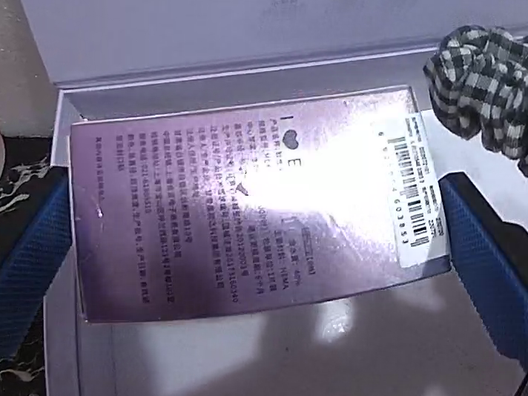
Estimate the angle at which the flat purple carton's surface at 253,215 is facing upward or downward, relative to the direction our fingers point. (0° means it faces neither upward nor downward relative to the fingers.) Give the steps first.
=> Normal (right, down, forward): [0.06, -0.10, -0.99]
Fingers: [-0.03, -0.57, 0.82]
Result: 40 degrees up
